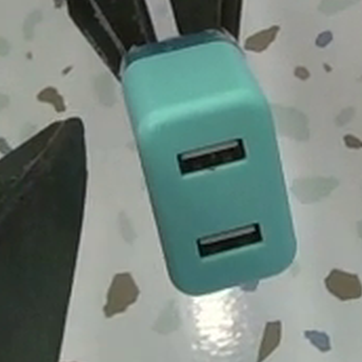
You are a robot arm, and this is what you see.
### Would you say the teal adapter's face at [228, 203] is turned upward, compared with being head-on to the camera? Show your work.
Normal (right, down, forward): x=0.09, y=0.41, z=-0.91
Result: nope

